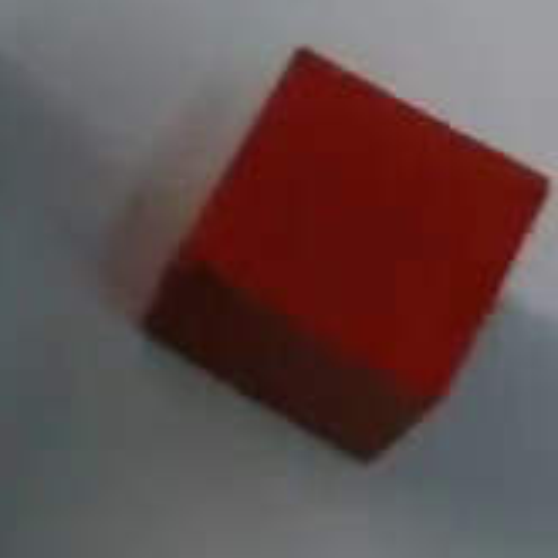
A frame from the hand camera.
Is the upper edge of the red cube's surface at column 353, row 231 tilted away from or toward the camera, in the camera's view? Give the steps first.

Normal (right, down, forward): (0.20, -0.30, -0.93)
Result: Away from the camera.

